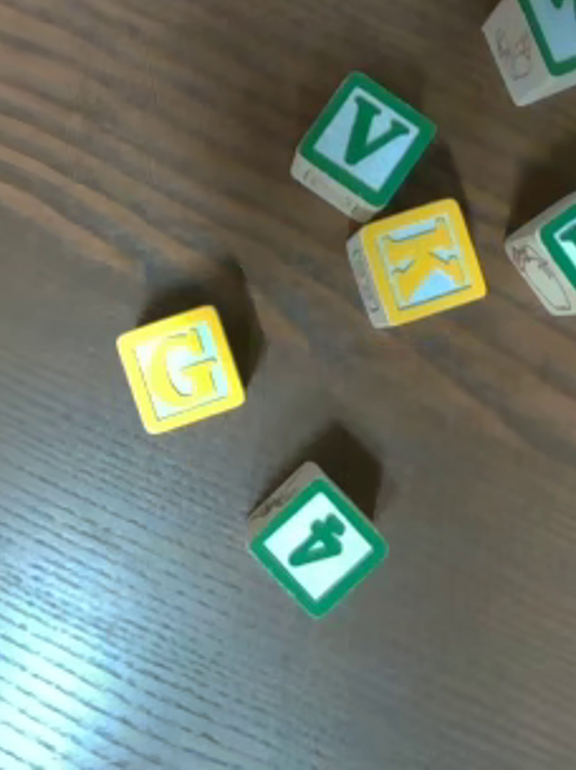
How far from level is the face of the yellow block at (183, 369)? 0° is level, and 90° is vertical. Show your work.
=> Normal (right, down, forward): (0.08, 0.05, -1.00)
Up: (0.07, 0.05, -1.00)
Result: 1°
